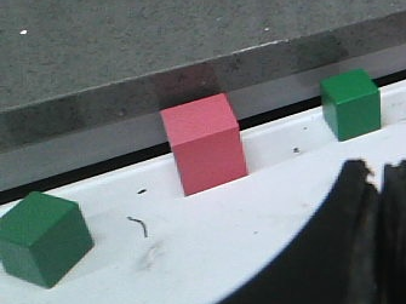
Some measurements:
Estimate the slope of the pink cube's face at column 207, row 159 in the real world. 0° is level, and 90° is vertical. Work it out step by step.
Normal (right, down, forward): (0.20, 0.58, -0.79)
Up: (-0.21, -0.77, -0.61)
Result: 90 degrees
